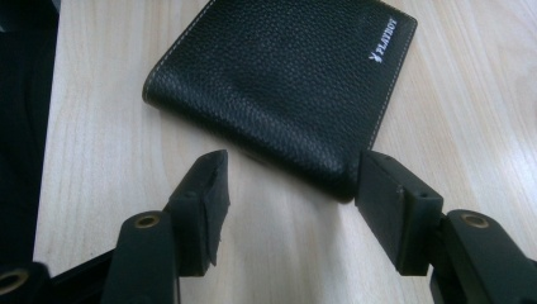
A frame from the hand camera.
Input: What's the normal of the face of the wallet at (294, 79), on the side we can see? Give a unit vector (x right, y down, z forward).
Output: [0.12, -0.31, -0.94]
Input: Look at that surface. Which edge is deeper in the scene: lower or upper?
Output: The upper edge
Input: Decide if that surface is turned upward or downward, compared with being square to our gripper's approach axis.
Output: Upward
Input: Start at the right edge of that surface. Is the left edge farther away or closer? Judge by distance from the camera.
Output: Closer
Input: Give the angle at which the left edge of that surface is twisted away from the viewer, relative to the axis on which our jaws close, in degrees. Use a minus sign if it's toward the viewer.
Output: -6
